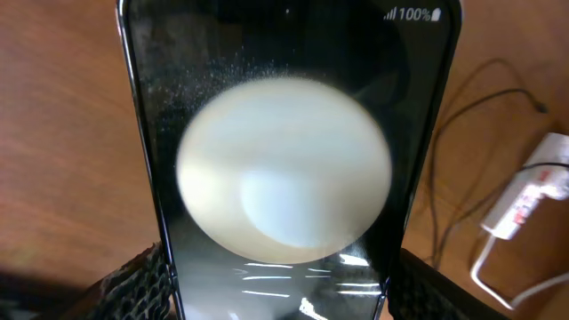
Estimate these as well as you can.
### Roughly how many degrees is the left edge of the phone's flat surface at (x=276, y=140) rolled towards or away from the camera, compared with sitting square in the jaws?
1 deg away from the camera.

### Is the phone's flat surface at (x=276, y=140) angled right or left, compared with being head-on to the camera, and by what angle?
3 deg left.

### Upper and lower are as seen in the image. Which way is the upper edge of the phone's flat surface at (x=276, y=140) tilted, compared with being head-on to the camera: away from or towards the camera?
Towards the camera.

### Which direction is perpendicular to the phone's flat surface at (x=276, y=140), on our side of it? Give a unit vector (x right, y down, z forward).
x=-0.02, y=0.32, z=-0.95

